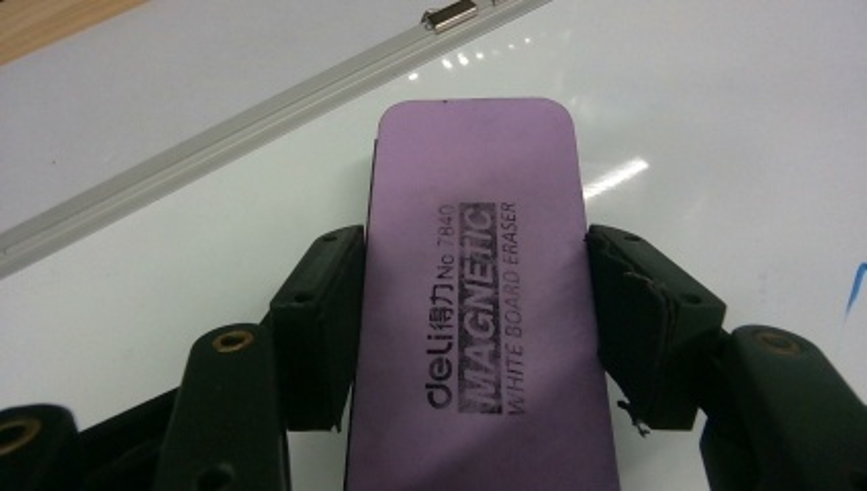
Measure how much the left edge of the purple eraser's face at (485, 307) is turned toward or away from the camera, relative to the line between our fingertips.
2° away
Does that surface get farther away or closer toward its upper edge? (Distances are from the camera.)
farther away
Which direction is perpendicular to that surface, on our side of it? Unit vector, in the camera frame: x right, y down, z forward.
(-0.04, -0.42, -0.91)
